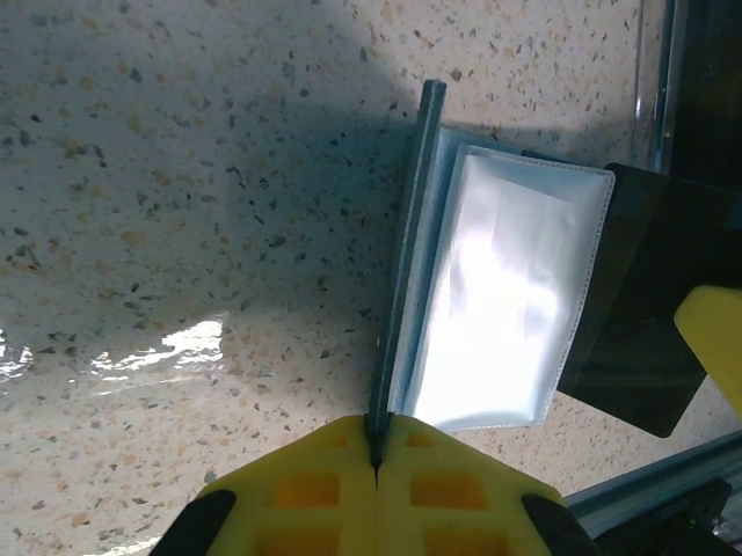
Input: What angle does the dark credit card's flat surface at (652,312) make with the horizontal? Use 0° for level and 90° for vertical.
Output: 54 deg.
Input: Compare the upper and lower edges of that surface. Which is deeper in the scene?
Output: Lower.
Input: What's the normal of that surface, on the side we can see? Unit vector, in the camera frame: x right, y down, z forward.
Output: x=-0.41, y=0.21, z=-0.89
